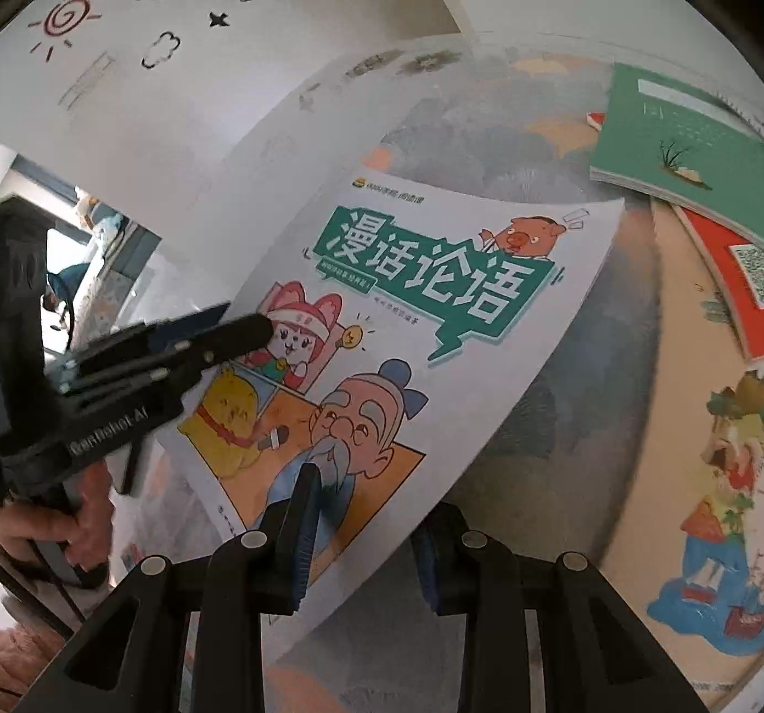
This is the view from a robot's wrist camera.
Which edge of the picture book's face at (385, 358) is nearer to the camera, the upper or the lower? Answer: Lower
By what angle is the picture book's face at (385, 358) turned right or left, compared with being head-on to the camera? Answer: 27° left
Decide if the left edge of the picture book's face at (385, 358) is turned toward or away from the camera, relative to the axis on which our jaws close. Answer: Away
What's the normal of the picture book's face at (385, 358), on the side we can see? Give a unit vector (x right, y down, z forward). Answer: x=-0.42, y=-0.39, z=-0.82
